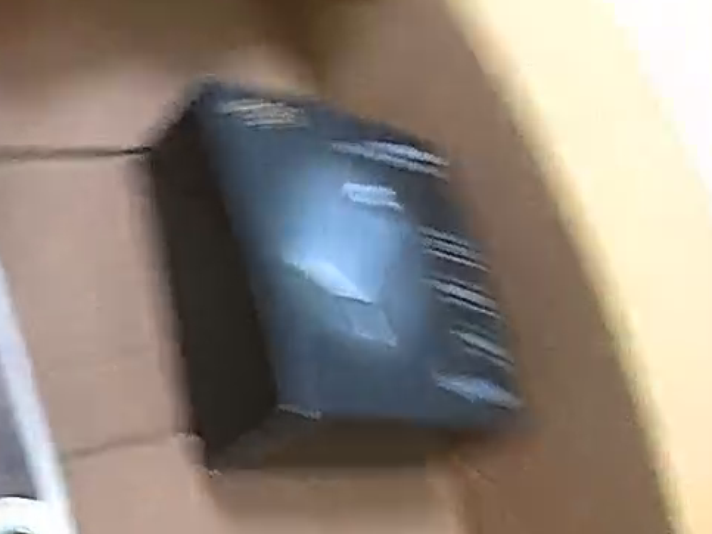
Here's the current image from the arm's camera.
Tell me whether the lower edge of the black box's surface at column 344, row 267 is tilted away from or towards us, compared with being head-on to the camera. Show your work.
Normal (right, down, forward): [0.64, -0.42, -0.64]
Result: Towards us
